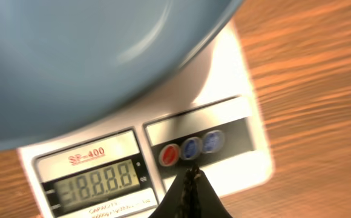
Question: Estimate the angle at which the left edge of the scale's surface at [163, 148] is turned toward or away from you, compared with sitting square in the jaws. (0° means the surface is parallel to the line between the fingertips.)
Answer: 3 degrees toward

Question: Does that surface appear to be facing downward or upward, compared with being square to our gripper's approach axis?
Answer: up

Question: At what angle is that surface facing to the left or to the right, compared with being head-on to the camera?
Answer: 6 degrees left

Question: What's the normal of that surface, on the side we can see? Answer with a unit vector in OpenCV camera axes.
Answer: (-0.04, 0.05, -1.00)

